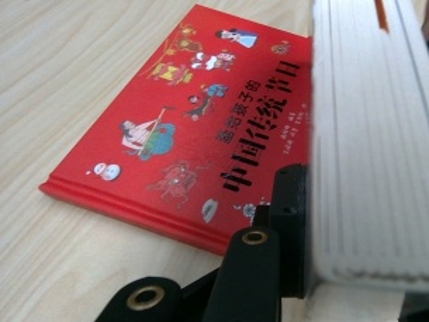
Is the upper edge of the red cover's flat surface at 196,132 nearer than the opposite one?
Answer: No.
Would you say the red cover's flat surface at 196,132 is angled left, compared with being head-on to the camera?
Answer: Yes.
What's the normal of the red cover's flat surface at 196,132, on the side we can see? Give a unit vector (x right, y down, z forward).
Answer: x=-0.10, y=-0.52, z=-0.85
